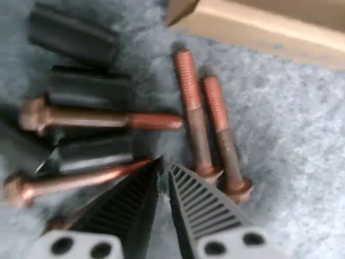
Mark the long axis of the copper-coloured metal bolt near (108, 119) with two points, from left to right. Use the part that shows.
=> (19, 115) and (182, 122)
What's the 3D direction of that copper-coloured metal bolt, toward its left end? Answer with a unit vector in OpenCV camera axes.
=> (-0.93, -0.03, -0.35)
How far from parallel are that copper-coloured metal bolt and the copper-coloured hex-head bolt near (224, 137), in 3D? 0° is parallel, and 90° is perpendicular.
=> 68°
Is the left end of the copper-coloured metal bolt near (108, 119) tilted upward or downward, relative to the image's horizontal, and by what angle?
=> Up by 3°
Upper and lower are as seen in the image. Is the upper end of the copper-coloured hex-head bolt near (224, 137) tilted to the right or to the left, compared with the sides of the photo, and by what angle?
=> Left by 14°
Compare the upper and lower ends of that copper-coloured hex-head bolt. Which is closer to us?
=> Upper
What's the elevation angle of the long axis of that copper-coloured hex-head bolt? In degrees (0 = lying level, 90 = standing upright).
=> 5°
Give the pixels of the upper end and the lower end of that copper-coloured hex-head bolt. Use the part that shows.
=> (209, 76) and (240, 202)
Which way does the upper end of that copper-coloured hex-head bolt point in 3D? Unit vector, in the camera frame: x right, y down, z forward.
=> (-0.28, -0.93, -0.24)
